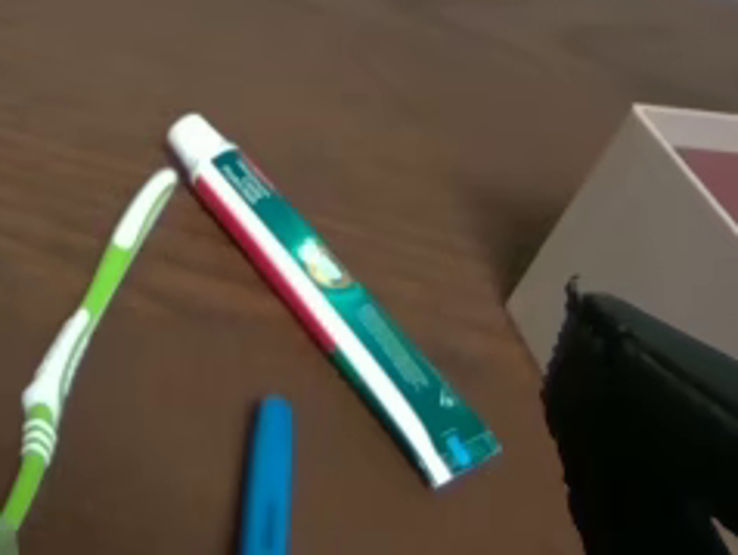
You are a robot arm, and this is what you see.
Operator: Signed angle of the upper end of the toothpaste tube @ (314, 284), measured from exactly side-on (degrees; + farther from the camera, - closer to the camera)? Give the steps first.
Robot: Ends: upper (176, 123); lower (474, 471)
Axis, lower to upper (right, down, forward): x=-0.64, y=-0.72, z=0.28
Result: 19
